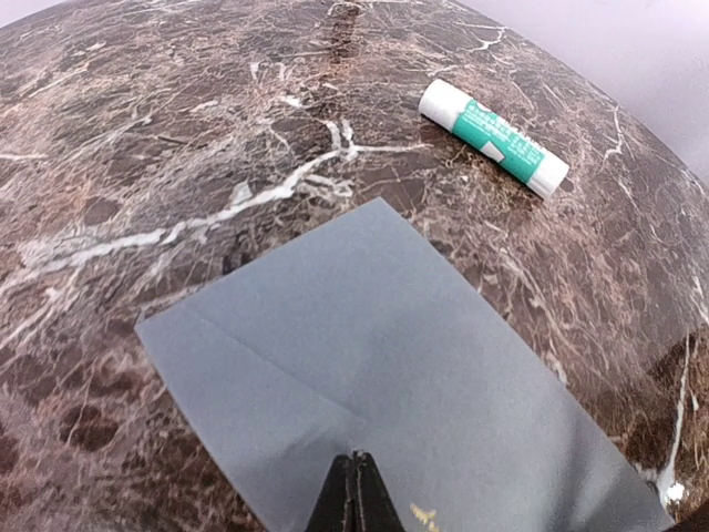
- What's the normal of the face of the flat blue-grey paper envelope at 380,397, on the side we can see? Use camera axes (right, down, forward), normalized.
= x=0.21, y=-0.56, z=-0.80
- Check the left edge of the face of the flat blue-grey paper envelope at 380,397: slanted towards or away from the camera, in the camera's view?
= Towards.
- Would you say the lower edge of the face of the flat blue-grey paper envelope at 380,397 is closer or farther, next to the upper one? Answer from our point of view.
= Closer.
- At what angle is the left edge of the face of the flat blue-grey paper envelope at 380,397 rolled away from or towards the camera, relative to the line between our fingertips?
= 12 degrees towards.
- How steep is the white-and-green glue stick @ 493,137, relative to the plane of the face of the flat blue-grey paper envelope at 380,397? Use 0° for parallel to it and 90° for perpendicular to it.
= 2 degrees.
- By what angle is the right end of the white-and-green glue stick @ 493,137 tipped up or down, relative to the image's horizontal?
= 35 degrees down.
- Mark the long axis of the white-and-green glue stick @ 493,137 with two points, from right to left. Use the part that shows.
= 558,186 and 425,92
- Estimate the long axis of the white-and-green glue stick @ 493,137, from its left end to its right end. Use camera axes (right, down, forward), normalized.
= x=0.75, y=0.62, z=-0.21
